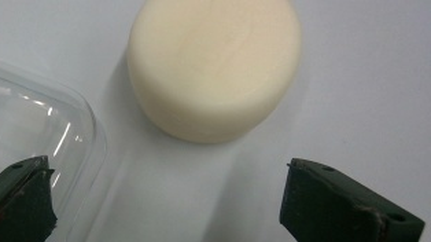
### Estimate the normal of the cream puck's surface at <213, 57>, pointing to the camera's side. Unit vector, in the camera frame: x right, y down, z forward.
(0.18, -0.34, -0.92)

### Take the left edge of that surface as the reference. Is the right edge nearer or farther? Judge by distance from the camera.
Farther

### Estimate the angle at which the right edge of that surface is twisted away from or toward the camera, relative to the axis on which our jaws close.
3 degrees toward the camera

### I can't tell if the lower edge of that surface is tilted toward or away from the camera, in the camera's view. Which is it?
Toward the camera

